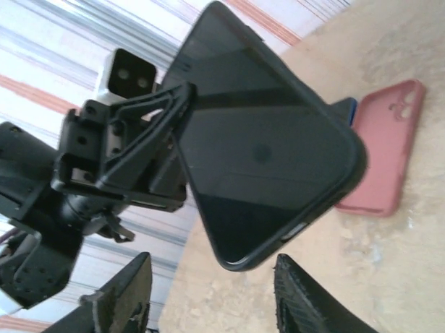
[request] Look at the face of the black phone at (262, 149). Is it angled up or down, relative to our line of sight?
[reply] Up
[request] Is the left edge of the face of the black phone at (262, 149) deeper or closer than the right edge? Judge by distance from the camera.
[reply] Deeper
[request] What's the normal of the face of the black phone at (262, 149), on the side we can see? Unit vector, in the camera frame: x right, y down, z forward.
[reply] x=-0.72, y=-0.22, z=-0.65
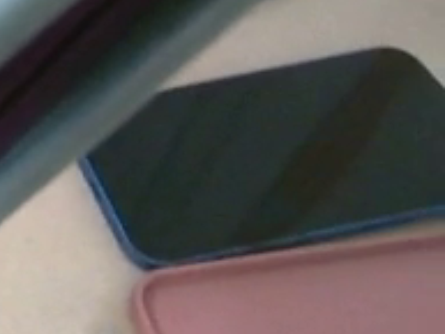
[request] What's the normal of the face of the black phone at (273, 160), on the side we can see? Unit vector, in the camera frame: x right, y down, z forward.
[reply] x=0.34, y=-0.52, z=-0.78
